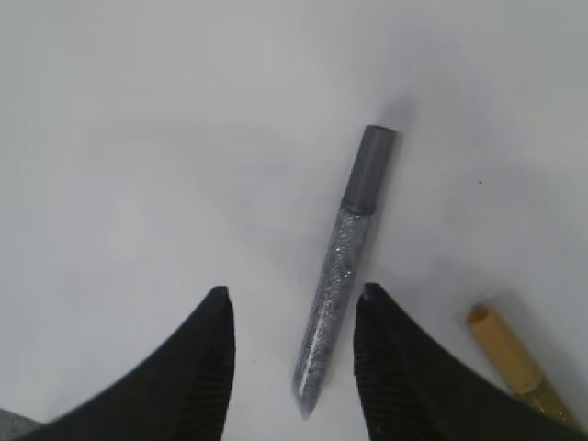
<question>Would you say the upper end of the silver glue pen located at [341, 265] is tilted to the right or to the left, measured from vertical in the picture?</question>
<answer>Right</answer>
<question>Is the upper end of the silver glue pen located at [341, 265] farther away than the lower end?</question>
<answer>No</answer>
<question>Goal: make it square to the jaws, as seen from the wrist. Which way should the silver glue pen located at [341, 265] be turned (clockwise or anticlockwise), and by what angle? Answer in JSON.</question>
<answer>{"turn": "anticlockwise", "degrees": 13}</answer>
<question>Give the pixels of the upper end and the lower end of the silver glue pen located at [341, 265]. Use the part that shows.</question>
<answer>[382, 127] and [297, 414]</answer>
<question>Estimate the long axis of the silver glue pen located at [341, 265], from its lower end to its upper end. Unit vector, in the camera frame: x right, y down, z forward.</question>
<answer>x=0.23, y=-0.91, z=-0.35</answer>
